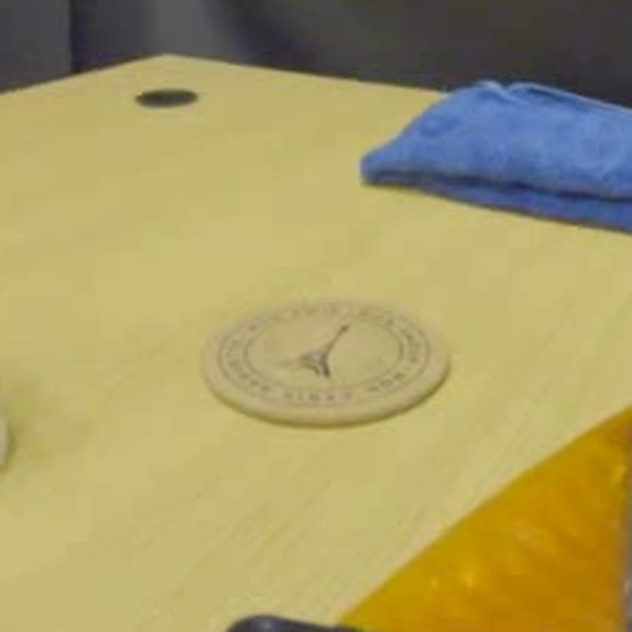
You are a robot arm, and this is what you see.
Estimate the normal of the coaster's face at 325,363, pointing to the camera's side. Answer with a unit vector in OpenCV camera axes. (-0.10, -0.88, -0.46)
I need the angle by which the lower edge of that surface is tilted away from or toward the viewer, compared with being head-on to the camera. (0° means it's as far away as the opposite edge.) toward by 59°
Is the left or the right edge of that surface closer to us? right
